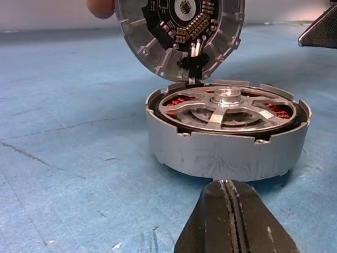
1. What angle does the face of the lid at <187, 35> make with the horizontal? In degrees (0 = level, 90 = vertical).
78°
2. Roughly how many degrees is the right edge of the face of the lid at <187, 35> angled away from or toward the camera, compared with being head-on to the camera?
0°
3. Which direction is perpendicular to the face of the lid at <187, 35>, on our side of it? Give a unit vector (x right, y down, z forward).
(-0.07, 0.25, -0.96)
